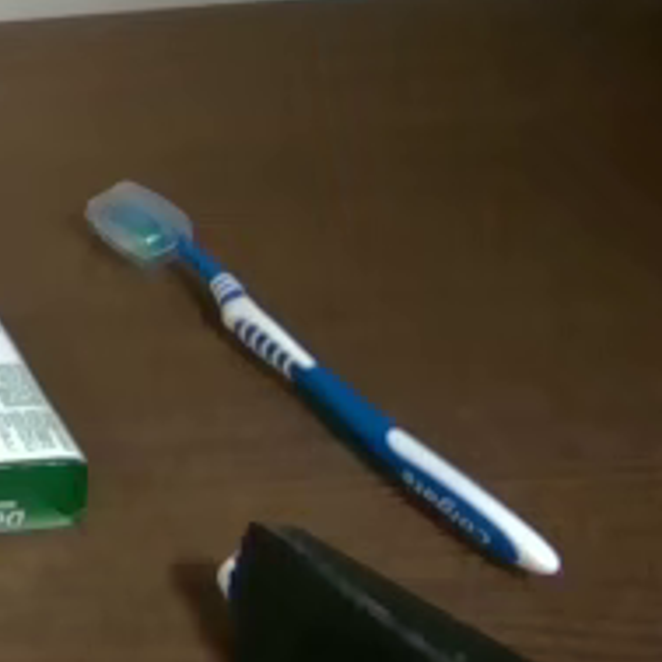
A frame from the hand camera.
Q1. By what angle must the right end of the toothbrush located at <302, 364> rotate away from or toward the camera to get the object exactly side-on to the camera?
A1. turn it 37 degrees away from the camera

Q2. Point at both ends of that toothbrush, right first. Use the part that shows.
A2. <544, 581> and <105, 188>

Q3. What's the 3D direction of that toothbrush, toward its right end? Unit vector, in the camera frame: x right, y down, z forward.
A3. x=0.59, y=0.56, z=-0.58

